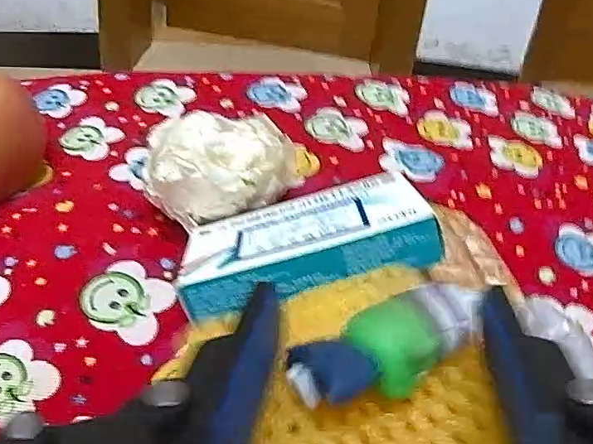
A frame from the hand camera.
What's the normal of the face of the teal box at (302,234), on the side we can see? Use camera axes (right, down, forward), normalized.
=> x=-0.27, y=-0.86, z=-0.43
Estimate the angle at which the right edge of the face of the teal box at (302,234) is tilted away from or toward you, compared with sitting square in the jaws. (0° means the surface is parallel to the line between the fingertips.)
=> 12° toward me.
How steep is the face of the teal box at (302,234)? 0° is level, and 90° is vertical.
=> 25°.
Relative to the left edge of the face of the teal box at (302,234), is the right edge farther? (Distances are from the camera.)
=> No.
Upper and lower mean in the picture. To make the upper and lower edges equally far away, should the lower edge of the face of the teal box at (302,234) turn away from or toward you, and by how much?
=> Turn it 62° away from me.
